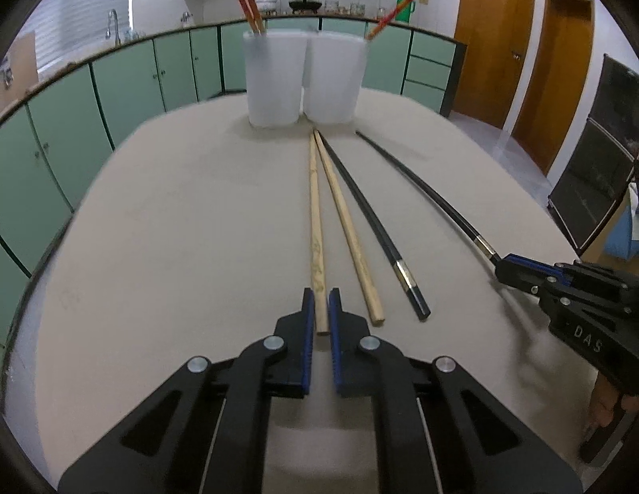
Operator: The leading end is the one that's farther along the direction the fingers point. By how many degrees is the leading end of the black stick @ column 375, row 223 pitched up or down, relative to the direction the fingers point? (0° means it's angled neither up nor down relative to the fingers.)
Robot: 34 deg up.
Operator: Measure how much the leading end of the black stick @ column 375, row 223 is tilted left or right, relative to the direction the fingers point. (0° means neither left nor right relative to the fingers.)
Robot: 19 deg left.
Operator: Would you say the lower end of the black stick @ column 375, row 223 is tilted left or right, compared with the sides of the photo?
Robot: Right.
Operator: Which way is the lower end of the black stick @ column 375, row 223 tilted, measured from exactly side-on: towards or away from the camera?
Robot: Towards.
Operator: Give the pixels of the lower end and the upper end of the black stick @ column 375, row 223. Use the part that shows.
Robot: column 426, row 319 and column 317, row 131
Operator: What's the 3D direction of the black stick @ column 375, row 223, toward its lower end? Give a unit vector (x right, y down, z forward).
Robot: (0.27, 0.76, -0.59)
